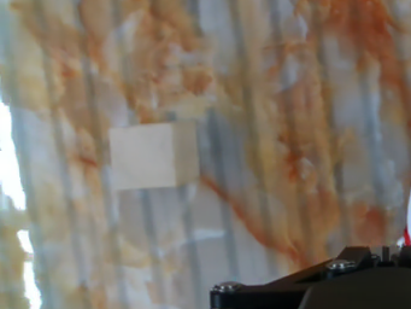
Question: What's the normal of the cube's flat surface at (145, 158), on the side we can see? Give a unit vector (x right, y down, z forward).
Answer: (-0.35, 0.15, -0.92)

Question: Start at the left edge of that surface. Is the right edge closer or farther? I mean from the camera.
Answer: Closer

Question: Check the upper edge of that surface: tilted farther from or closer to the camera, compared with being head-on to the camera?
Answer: Closer

